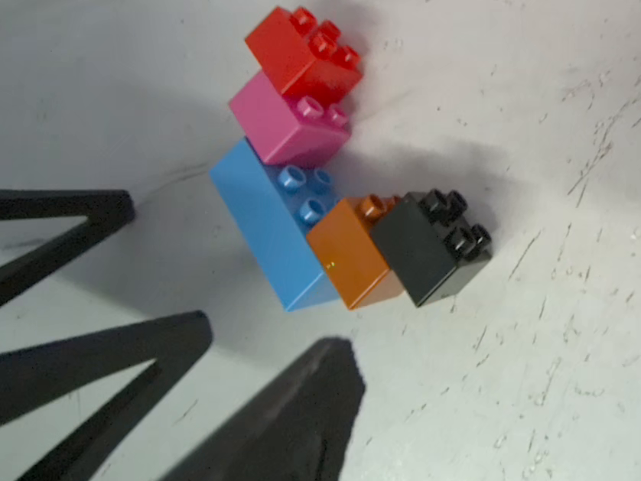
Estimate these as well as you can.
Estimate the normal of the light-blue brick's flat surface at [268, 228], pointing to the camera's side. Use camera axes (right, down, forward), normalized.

[-0.63, 0.02, -0.78]

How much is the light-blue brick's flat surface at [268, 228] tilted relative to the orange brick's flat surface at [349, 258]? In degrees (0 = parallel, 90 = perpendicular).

2 degrees

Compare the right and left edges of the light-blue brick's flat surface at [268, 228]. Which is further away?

The left edge

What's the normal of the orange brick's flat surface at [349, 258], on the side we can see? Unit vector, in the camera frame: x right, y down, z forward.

[-0.60, 0.03, -0.80]

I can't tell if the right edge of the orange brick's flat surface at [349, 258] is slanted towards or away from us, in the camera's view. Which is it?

Towards us

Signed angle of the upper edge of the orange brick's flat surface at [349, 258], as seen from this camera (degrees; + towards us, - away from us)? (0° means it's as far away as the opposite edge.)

4

